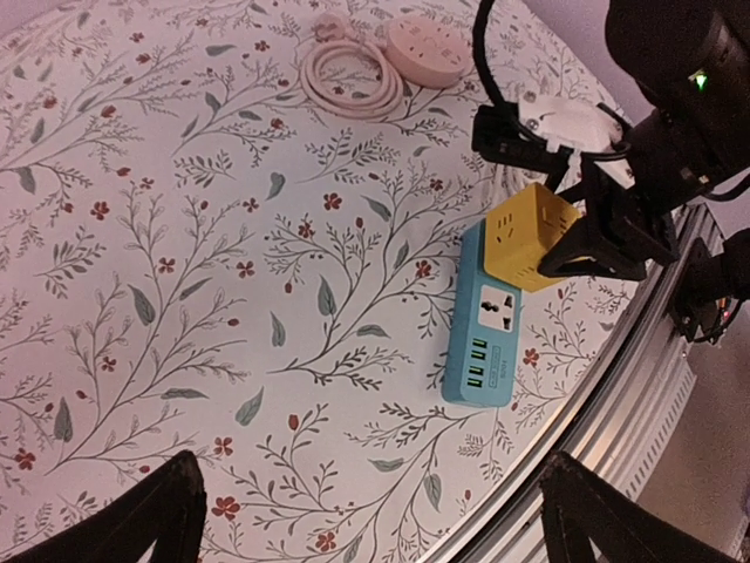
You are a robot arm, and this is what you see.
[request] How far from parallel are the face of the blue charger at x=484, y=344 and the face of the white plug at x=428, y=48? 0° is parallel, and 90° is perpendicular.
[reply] 1 degree
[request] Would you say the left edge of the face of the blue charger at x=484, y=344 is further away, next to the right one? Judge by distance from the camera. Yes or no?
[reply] no
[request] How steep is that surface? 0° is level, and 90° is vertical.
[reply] 1 degree
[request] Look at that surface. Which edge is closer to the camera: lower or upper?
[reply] lower
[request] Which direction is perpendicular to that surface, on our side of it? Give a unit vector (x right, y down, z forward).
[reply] (0.30, -0.26, -0.92)
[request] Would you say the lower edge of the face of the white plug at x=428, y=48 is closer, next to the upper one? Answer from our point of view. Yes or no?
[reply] yes
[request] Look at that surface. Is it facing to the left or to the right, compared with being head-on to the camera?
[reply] right
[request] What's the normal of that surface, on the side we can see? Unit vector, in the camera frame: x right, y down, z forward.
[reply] (0.29, -0.27, -0.92)
